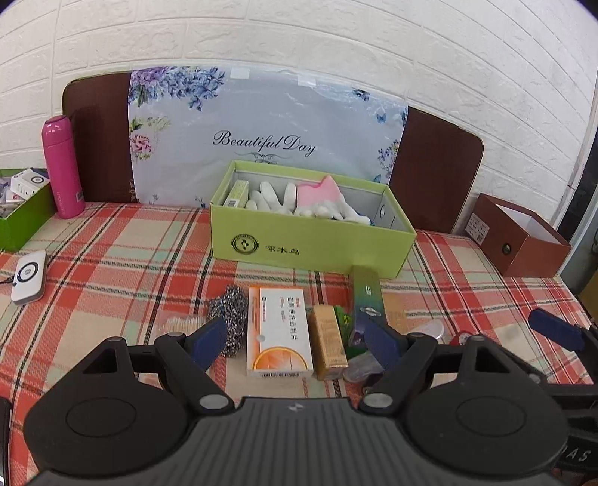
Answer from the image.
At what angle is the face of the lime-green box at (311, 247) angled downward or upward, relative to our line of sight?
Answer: 39° down
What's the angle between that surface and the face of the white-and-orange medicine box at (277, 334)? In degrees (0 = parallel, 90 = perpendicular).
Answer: 90°
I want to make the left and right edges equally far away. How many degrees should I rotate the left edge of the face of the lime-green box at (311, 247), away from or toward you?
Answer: Turn it 3° away from me
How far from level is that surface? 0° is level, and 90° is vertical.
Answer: 89°
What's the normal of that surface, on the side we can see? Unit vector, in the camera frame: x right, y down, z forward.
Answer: (0.01, 0.62, -0.79)
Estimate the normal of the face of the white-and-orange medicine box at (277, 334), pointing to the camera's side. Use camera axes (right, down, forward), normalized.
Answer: (0.14, -0.78, -0.61)
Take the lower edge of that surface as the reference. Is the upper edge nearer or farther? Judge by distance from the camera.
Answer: Farther
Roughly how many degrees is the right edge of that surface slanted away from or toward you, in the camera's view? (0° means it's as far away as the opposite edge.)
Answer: 6° away
